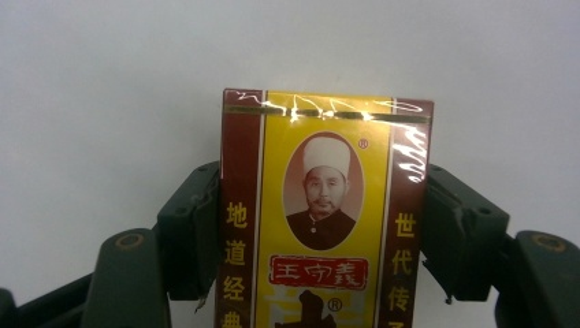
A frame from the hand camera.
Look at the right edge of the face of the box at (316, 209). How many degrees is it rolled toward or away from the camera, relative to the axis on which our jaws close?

Toward by 1 deg.

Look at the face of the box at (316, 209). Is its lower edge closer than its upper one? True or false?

False.

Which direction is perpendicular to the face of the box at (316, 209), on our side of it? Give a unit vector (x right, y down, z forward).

x=-0.02, y=0.14, z=-0.99

